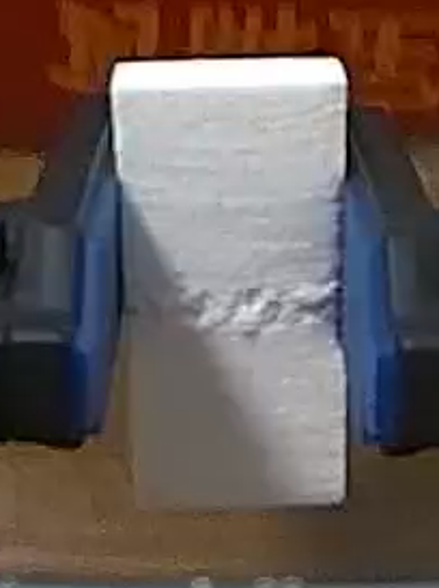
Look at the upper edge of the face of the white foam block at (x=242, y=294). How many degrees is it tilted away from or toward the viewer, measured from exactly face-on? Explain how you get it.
Normal (right, down, forward): x=-0.03, y=0.45, z=-0.89
Result: Toward by 27°
